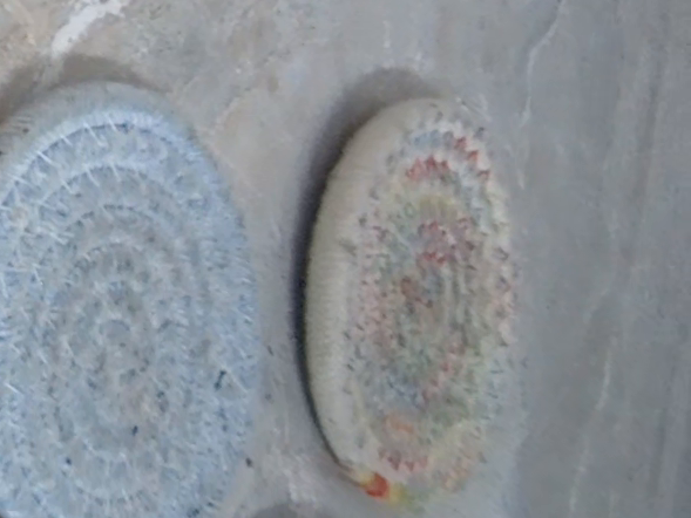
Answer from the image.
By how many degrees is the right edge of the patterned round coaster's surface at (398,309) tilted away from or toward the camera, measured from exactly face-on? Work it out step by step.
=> Normal (right, down, forward): (0.91, 0.14, -0.39)
Result: Away from the camera by 68°.
